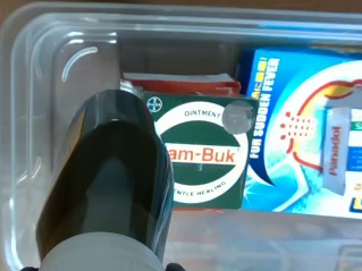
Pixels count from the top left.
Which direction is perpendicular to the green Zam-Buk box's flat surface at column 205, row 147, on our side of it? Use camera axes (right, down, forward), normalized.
x=0.24, y=0.22, z=-0.95
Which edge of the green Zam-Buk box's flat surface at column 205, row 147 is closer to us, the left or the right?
left
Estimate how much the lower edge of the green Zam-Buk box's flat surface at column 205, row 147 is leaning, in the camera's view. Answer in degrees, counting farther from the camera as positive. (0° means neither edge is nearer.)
15
